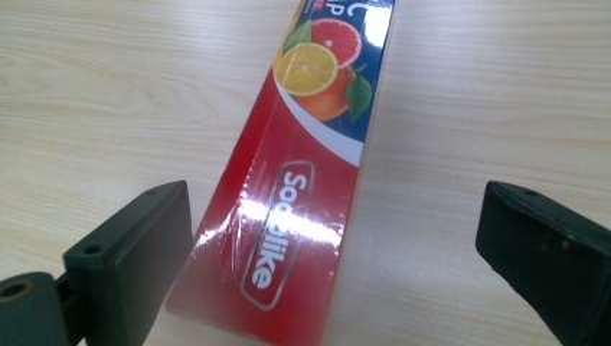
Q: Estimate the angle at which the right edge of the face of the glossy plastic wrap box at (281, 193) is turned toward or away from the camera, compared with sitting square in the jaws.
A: 5° toward
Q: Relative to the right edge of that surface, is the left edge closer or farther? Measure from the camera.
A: Farther
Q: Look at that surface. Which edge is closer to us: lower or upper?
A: Lower
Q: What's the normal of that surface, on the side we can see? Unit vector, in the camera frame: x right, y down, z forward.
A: (-0.07, -0.44, -0.89)
